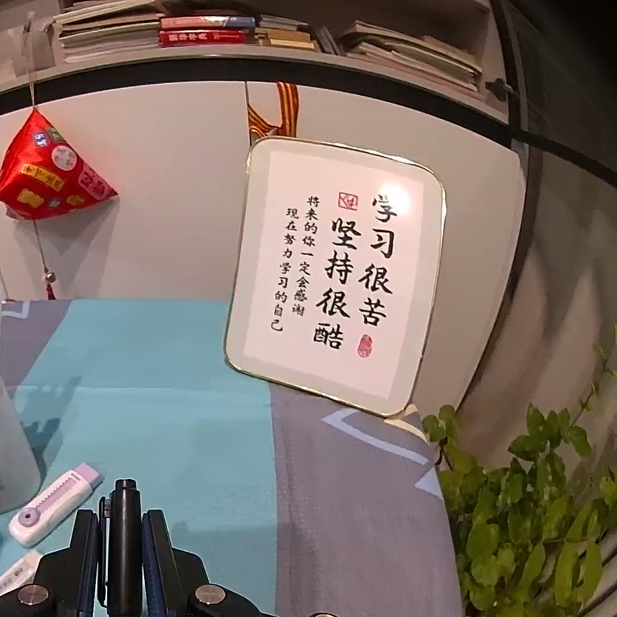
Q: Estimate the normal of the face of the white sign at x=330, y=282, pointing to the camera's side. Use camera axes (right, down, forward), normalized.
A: [-0.09, 0.01, -1.00]
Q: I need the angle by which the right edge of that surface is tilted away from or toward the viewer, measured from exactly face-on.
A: toward by 2°
